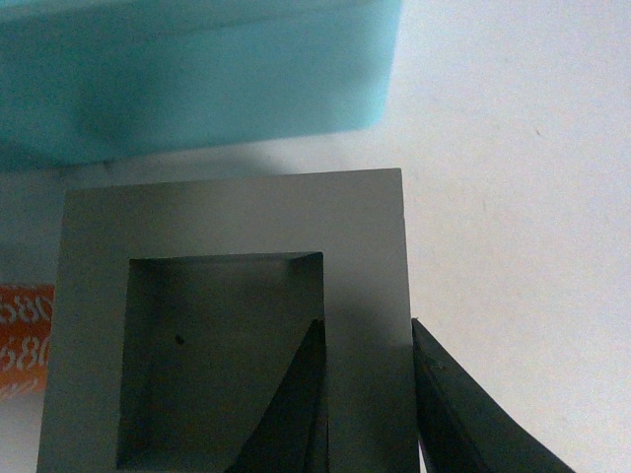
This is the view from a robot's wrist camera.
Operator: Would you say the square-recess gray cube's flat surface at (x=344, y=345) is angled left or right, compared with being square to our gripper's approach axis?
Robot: left
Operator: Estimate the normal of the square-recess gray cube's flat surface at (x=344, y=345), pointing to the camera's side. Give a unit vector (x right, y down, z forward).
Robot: [-0.12, -0.20, -0.97]
